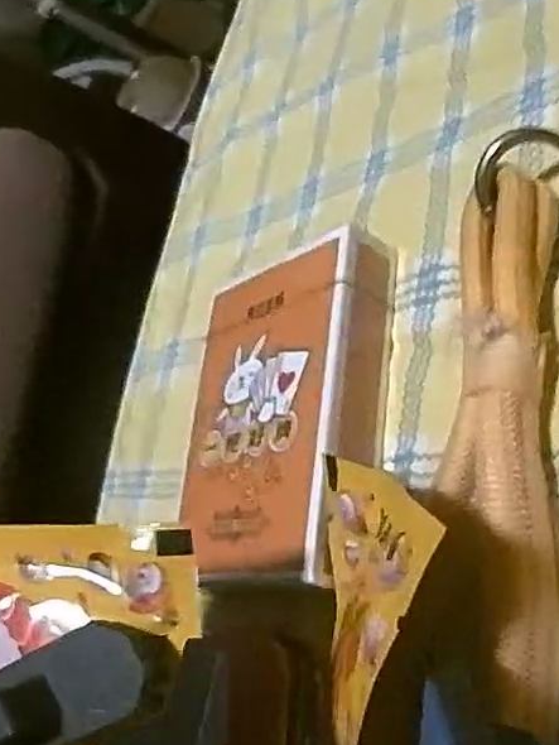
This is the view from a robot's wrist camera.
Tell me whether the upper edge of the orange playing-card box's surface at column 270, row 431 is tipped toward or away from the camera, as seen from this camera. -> away
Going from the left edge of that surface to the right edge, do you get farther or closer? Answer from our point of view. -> closer
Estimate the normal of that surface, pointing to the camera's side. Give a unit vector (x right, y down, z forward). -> [-0.76, -0.33, -0.57]
